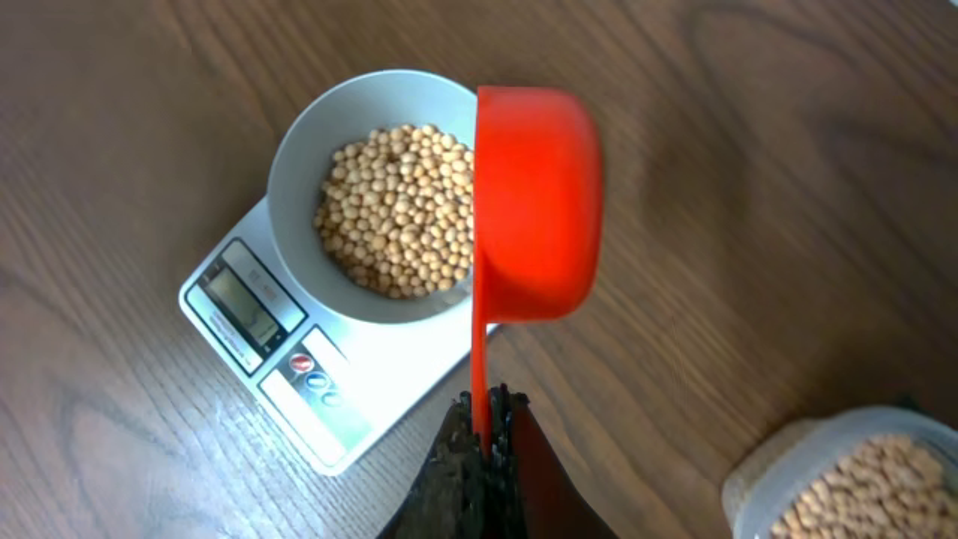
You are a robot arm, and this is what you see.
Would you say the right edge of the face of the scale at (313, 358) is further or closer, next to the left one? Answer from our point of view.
closer
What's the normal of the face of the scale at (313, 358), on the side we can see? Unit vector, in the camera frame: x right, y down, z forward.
x=-0.15, y=0.01, z=-0.99
